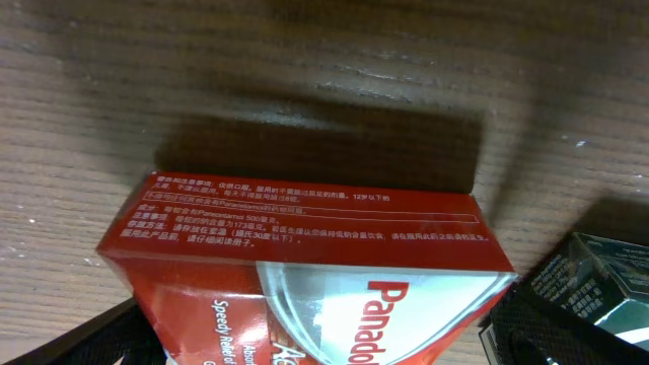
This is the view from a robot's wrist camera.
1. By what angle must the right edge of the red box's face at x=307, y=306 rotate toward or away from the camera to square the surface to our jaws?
turn it toward the camera by 2 deg
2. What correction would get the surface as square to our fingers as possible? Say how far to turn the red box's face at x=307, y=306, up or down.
turn it up by 6 deg
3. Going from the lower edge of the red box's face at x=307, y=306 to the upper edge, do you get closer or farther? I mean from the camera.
closer
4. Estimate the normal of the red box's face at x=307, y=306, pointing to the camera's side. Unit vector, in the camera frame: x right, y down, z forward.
(0.02, 0.53, -0.85)
